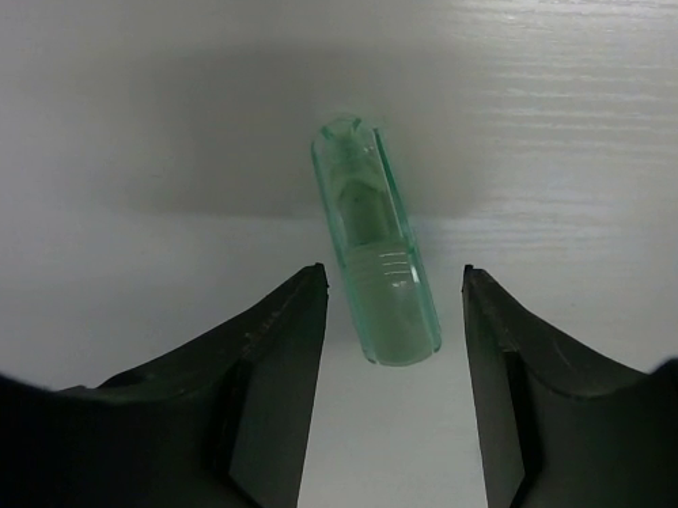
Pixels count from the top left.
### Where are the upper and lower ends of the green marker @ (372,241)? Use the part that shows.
(338,119) and (408,365)

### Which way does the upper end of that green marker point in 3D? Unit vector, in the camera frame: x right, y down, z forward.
[-0.28, -0.88, -0.39]

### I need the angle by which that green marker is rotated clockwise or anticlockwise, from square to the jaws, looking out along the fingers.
14 deg anticlockwise

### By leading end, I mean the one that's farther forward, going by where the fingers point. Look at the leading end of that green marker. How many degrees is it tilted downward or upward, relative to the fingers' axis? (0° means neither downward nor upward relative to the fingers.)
62 deg upward

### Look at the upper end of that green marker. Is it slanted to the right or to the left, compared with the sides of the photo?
To the left

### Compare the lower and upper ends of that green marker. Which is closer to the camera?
The upper end

